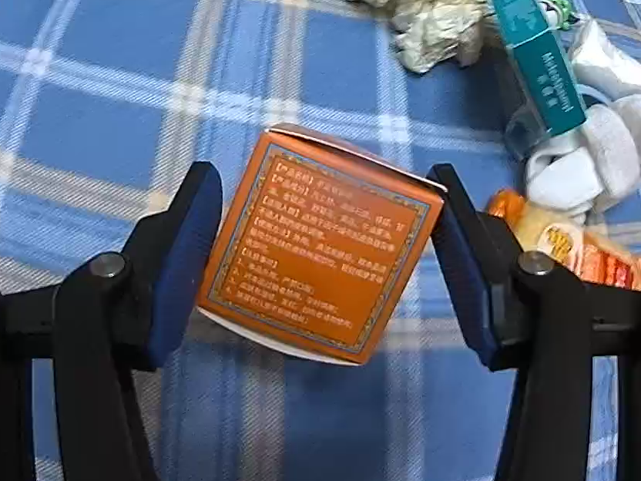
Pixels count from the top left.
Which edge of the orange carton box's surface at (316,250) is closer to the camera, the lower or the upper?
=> Upper.
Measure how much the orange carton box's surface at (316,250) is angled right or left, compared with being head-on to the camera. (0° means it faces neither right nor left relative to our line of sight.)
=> Right by 1°.
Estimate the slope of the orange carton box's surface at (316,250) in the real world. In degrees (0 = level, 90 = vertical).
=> 35°.
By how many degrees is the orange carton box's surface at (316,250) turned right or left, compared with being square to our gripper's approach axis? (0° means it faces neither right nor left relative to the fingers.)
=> Right by 1°.
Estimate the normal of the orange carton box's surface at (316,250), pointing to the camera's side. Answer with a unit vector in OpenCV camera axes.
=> [0.02, 0.29, -0.96]
